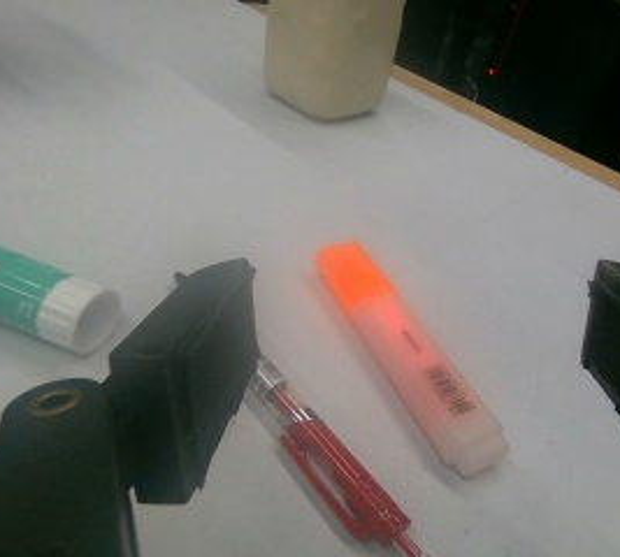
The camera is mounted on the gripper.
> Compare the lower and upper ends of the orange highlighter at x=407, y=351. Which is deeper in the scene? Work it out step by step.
Ends: upper x=331, y=242; lower x=488, y=468
Axis, lower to upper (right, down, forward): [-0.39, -0.64, 0.66]
Result: Upper
